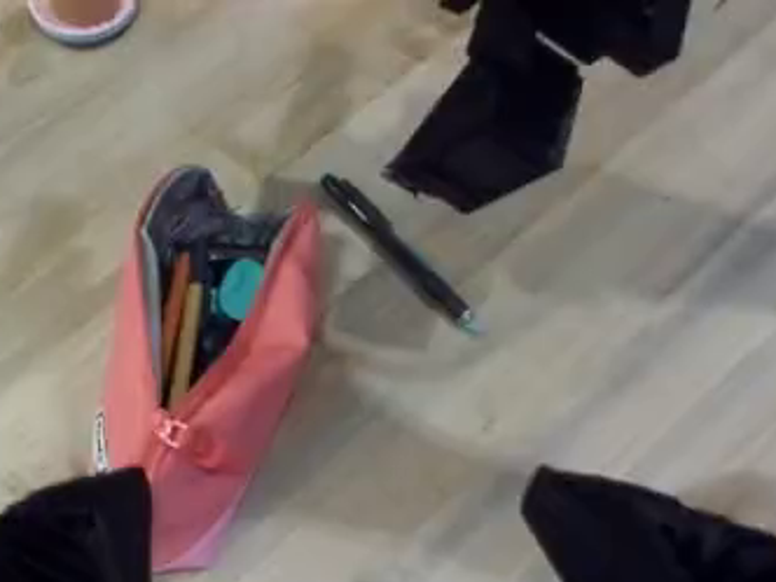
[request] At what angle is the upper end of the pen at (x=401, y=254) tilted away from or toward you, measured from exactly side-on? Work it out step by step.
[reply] Ends: upper (x=324, y=175); lower (x=478, y=334)
Axis, lower to upper (right, down, forward): x=-0.66, y=-0.72, z=0.22
Result: away by 14 deg
